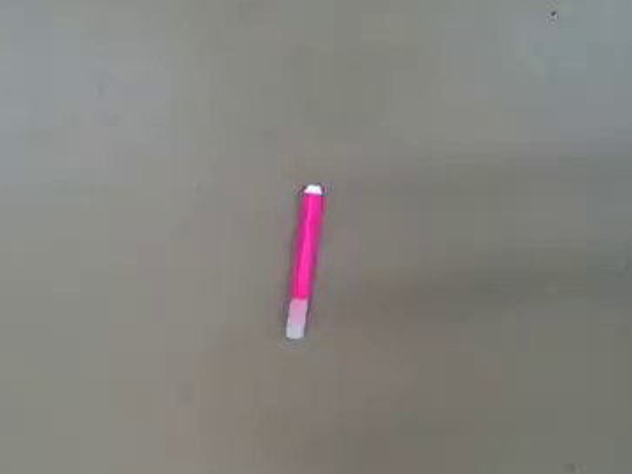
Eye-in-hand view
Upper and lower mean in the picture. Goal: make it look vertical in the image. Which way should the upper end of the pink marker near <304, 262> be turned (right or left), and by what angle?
turn it 8 degrees left
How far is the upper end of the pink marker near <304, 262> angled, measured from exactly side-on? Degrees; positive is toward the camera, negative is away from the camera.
7
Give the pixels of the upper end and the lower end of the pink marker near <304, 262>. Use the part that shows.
<315, 184> and <294, 339>
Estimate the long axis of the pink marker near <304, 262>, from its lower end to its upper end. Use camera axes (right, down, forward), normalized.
x=0.13, y=-0.99, z=-0.08
